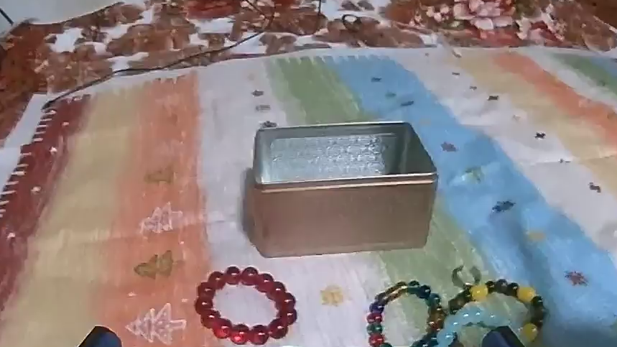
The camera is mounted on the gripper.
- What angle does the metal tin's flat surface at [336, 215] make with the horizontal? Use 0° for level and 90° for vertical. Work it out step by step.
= Normal (right, down, forward): (0.07, 0.51, -0.86)
Up: (-0.01, -0.86, -0.51)
Result: 90 degrees
